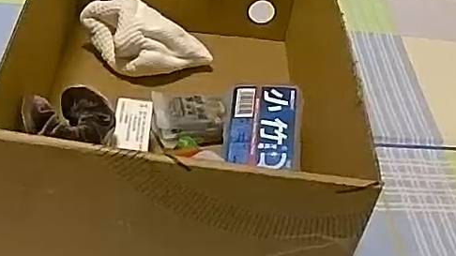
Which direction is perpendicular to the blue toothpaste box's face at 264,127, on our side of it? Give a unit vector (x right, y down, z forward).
(-0.08, -0.62, -0.78)
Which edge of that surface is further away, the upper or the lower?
Upper
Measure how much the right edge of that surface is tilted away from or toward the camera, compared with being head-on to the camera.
3° toward
